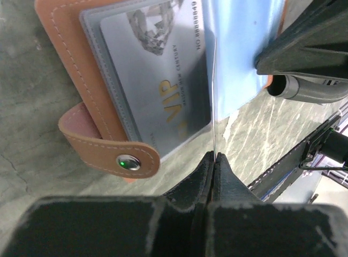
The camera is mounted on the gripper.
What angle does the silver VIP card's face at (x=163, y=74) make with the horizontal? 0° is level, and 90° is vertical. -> 3 degrees
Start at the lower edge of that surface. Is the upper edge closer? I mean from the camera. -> Yep
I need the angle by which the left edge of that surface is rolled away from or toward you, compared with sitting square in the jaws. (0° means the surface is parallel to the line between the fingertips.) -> Toward me by 52 degrees
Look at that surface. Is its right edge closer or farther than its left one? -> Farther
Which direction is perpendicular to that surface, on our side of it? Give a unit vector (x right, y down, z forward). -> x=0.65, y=0.39, z=-0.65
